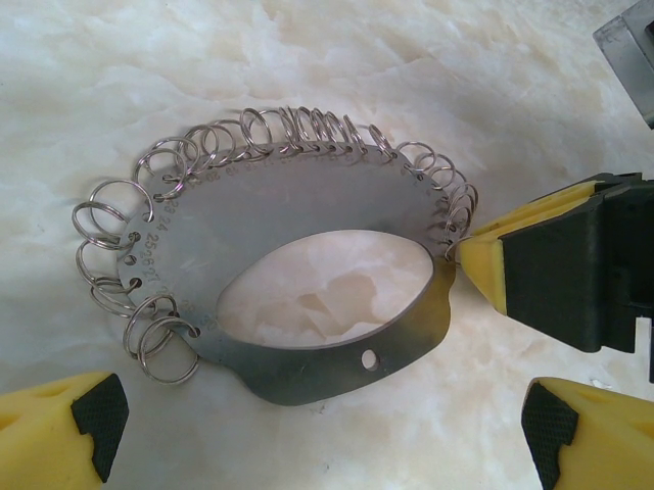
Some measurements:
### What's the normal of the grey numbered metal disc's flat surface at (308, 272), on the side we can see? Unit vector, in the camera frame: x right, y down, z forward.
x=0.40, y=-0.39, z=-0.83

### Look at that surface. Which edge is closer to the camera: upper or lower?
lower

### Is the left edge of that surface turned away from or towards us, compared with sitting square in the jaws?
towards

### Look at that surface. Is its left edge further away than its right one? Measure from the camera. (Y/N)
N

